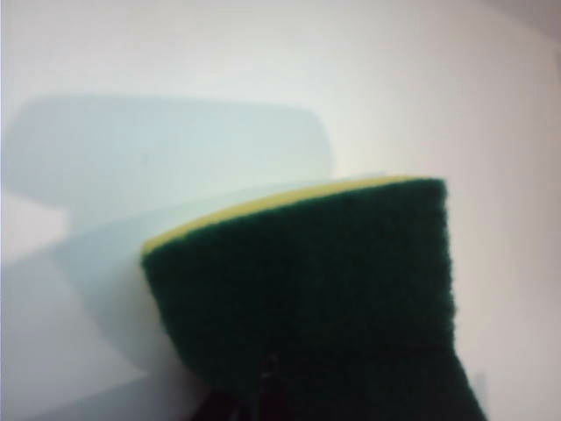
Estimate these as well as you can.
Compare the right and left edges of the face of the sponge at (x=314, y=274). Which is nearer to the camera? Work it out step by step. Normal (right, down, forward): [0.33, -0.12, -0.94]
Result: Left.
